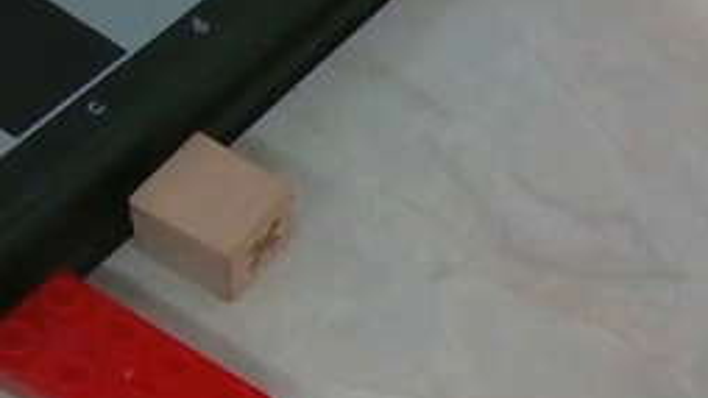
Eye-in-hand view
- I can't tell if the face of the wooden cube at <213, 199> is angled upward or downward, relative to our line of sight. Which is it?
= Up
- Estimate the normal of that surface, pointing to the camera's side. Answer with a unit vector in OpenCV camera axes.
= (0.09, -0.49, -0.87)
